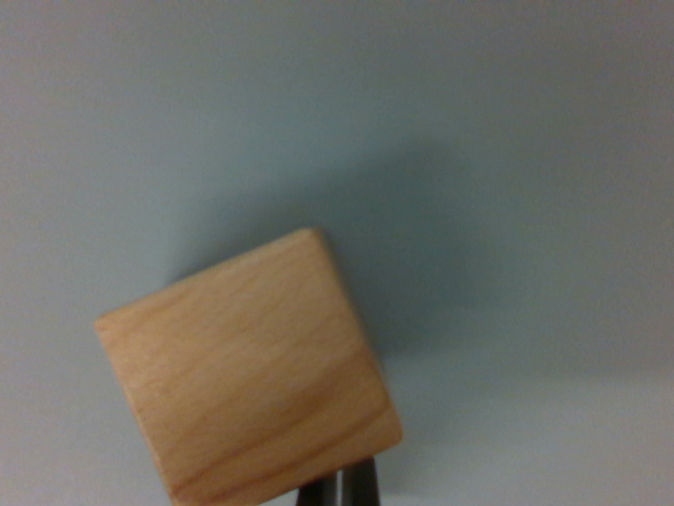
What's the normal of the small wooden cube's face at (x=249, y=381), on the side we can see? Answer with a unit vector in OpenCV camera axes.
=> (0.01, 0.05, -1.00)
